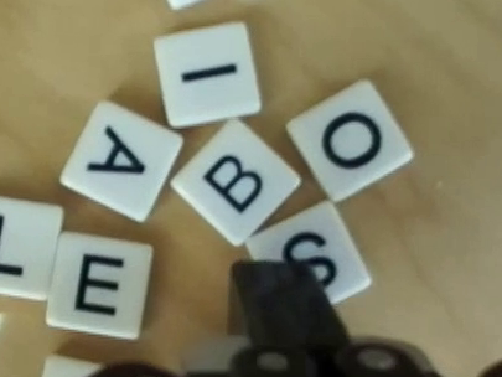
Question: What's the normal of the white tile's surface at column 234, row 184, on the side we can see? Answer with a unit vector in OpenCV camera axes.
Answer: [0.14, -0.05, -0.99]

